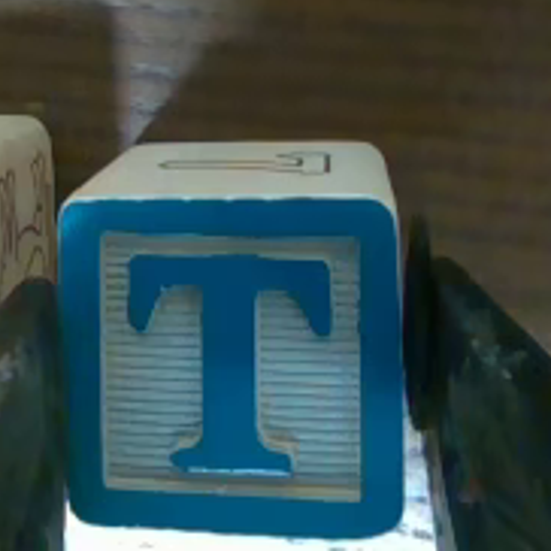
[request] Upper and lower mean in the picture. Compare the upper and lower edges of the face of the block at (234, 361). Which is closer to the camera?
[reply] the upper edge
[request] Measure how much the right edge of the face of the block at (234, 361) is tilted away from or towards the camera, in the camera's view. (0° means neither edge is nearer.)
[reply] towards the camera by 3°
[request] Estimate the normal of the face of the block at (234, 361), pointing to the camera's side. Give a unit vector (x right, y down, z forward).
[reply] [-0.01, 0.22, -0.98]
